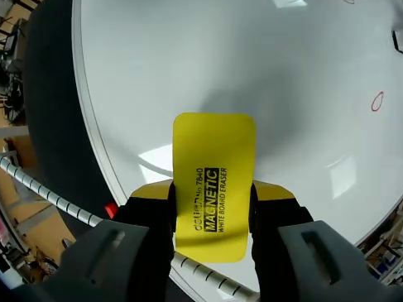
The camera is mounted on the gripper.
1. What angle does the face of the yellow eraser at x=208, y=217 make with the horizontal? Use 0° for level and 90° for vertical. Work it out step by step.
Normal (right, down, forward): [-0.03, 0.17, -0.99]
Up: [-0.05, 0.23, -0.97]
Result: 4°
